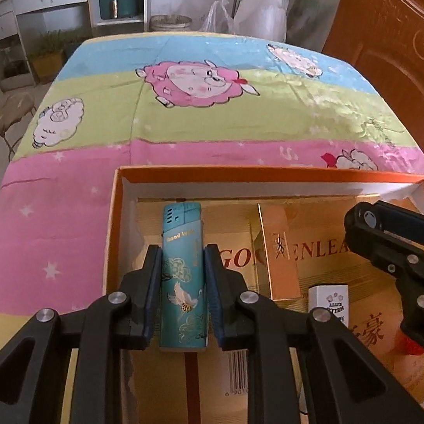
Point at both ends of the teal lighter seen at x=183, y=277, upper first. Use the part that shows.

x=181, y=202 and x=185, y=352

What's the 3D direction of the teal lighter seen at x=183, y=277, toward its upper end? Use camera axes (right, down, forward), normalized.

x=-0.09, y=-0.87, z=0.49

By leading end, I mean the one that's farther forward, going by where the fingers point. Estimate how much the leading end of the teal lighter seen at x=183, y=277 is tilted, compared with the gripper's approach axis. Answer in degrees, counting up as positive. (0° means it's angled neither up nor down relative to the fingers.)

40

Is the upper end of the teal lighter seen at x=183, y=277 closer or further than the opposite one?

Further.

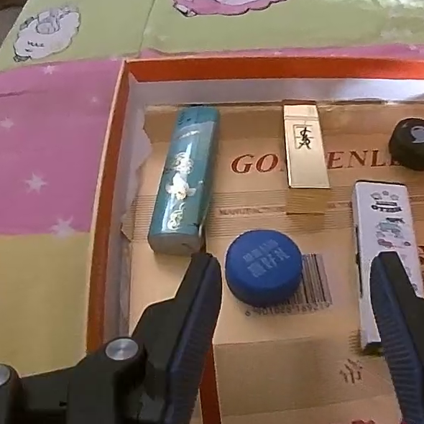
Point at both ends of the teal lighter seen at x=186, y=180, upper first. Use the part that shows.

x=200, y=104 and x=174, y=256

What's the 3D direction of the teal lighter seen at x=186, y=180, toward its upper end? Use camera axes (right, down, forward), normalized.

x=0.08, y=-0.80, z=0.59

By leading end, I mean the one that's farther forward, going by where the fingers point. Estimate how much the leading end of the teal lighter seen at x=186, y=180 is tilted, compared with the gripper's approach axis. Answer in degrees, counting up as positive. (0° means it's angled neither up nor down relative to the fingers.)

30

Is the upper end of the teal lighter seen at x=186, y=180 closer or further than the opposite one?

Further.

